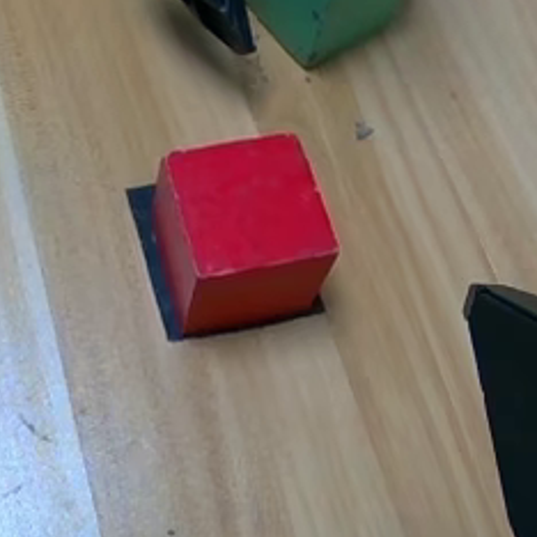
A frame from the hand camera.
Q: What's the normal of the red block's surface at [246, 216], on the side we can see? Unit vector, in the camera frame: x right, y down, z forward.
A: x=0.19, y=-0.42, z=-0.89
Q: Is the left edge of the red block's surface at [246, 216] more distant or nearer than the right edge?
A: nearer
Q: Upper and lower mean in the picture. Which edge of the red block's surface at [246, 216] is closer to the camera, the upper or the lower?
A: lower
